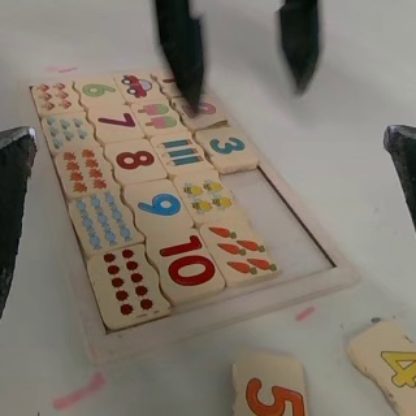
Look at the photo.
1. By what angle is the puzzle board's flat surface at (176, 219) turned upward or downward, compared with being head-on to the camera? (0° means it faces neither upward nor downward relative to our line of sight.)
44 degrees up.
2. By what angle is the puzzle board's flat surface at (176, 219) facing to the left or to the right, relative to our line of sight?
12 degrees right.
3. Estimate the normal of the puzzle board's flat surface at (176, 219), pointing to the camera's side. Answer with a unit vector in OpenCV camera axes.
(0.19, -0.71, -0.68)
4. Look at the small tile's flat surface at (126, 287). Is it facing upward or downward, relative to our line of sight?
Up.
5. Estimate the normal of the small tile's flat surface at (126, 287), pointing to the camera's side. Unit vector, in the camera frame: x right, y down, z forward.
(0.15, -0.70, -0.70)
